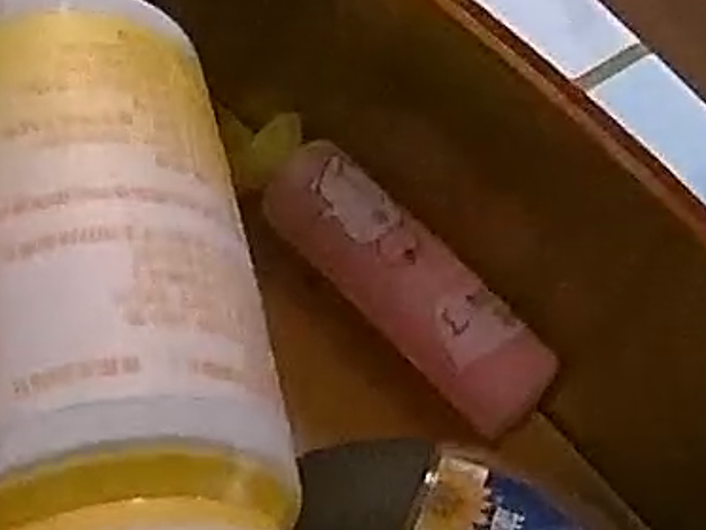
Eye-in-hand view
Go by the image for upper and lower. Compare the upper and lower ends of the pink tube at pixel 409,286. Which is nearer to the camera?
the lower end
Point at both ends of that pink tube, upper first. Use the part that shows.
285,161 and 529,413
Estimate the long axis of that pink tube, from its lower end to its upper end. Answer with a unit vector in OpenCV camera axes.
(-0.69, -0.68, 0.24)
